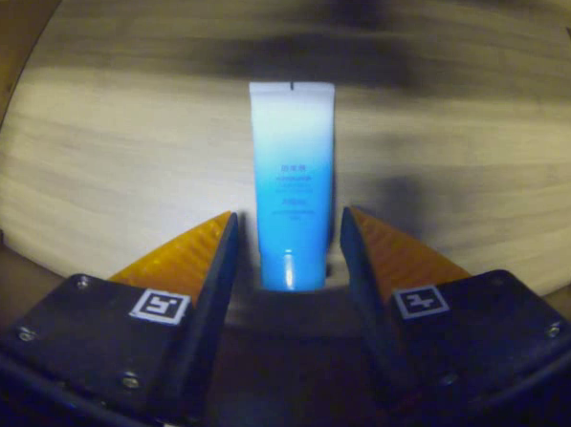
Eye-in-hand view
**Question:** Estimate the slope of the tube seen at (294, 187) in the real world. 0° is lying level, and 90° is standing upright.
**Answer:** 1°.

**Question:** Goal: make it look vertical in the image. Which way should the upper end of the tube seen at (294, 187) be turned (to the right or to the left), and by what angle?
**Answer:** Turn it left by 1°.

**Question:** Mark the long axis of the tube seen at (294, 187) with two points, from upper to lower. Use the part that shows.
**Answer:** (295, 81) and (293, 291)

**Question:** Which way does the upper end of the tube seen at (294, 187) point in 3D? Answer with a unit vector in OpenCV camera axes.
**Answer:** (0.01, -1.00, -0.07)

